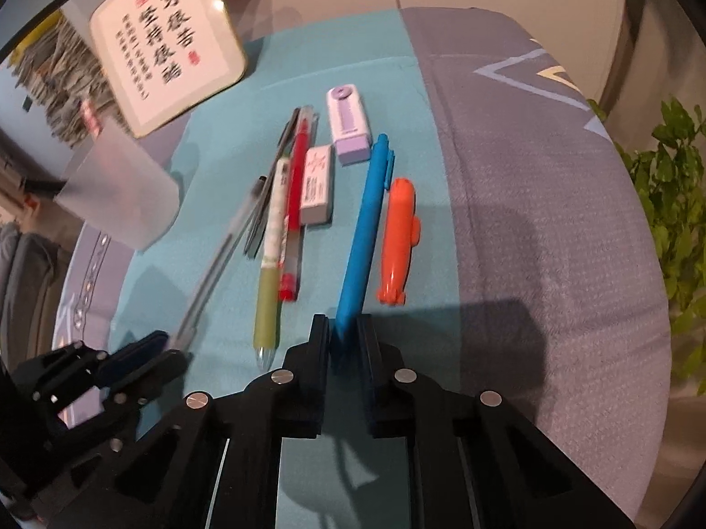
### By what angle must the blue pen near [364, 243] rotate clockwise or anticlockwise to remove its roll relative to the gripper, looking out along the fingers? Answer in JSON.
{"turn": "anticlockwise", "degrees": 16}

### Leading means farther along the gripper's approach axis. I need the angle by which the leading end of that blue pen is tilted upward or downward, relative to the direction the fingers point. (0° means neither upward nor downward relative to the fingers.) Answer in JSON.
{"direction": "up", "degrees": 53}

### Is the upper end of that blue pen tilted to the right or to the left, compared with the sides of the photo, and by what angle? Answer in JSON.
{"direction": "right", "degrees": 12}

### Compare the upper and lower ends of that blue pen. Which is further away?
The upper end.

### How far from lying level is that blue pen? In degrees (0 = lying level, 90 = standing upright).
1 degree.

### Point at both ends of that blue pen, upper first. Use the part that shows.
[386, 134] and [338, 352]

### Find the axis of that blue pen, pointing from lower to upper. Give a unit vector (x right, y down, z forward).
(0.21, -0.92, 0.33)

